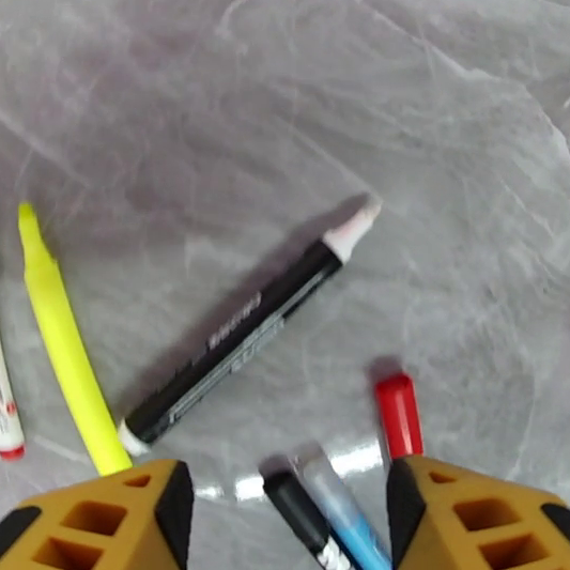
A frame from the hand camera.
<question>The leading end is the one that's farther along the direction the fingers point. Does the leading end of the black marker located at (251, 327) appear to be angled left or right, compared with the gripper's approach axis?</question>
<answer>right</answer>
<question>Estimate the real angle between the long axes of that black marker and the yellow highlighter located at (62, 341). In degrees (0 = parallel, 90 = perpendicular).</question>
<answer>64 degrees</answer>
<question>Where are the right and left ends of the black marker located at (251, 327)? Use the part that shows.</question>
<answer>(379, 204) and (123, 446)</answer>
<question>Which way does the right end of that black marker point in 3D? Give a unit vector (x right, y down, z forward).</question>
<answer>(0.72, -0.69, 0.08)</answer>
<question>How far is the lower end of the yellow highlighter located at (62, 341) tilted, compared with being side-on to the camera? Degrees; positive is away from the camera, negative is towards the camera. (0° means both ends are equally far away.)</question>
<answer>7</answer>
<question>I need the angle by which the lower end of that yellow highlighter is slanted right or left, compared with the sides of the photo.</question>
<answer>right by 19 degrees</answer>
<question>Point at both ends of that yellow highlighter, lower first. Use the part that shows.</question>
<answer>(117, 472) and (24, 203)</answer>
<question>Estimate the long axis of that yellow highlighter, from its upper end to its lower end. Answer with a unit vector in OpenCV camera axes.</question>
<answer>(0.28, 0.95, 0.14)</answer>
